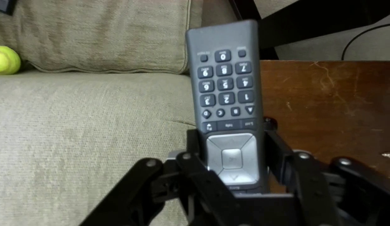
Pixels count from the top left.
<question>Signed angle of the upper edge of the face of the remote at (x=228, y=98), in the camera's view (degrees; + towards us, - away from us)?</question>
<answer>0</answer>
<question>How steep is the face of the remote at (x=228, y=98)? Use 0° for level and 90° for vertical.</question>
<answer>16 degrees</answer>
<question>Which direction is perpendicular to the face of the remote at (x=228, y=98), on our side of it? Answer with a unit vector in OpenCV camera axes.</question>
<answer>x=-0.09, y=0.07, z=-0.99</answer>
